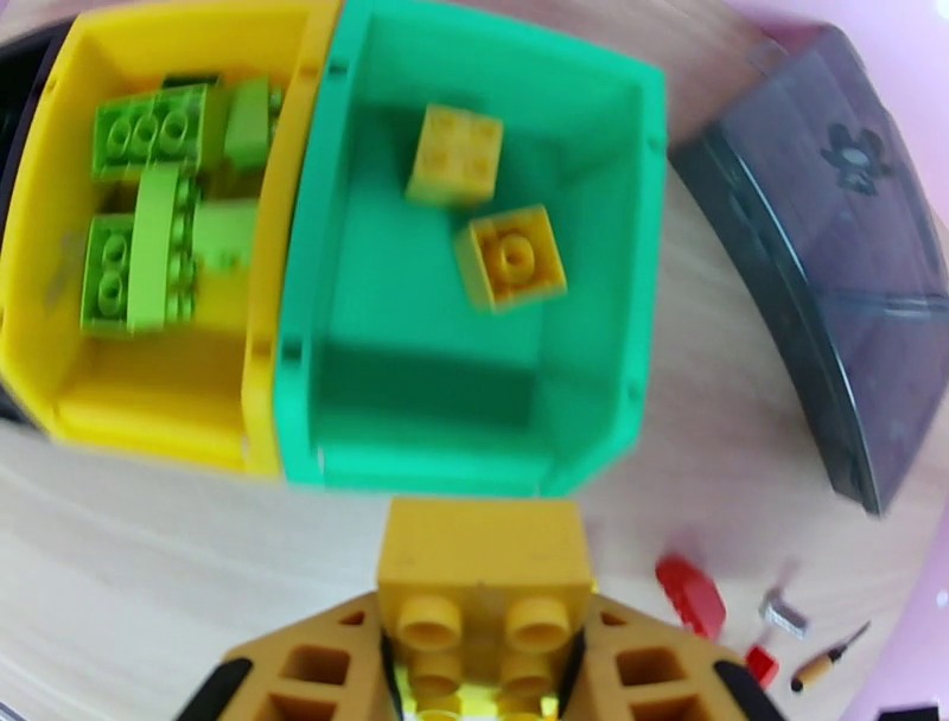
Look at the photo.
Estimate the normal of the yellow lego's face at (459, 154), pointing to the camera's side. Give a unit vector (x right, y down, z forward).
(0.20, 0.25, -0.95)
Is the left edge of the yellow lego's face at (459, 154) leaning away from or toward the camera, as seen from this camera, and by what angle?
Toward the camera by 10°.
